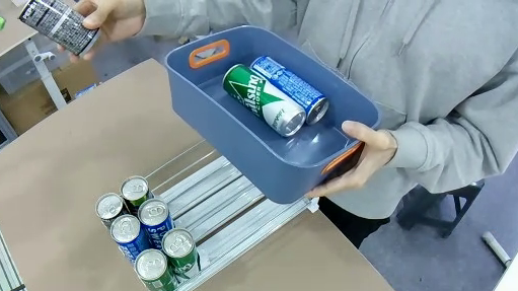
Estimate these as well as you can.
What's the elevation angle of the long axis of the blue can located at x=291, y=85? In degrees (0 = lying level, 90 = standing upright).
4°

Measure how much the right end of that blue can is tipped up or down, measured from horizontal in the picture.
down by 37°

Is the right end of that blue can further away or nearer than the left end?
nearer

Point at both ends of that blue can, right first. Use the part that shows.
x=326, y=112 and x=255, y=59

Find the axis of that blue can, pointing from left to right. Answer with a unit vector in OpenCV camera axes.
[0.69, 0.62, -0.37]

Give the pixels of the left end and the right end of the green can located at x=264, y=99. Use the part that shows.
x=226, y=72 and x=301, y=127

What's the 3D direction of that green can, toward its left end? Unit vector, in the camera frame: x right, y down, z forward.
[-0.69, -0.59, 0.42]

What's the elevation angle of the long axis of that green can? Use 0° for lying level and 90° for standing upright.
0°

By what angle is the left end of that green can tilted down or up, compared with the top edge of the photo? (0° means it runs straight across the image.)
up by 37°

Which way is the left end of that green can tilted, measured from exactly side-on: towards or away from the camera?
away

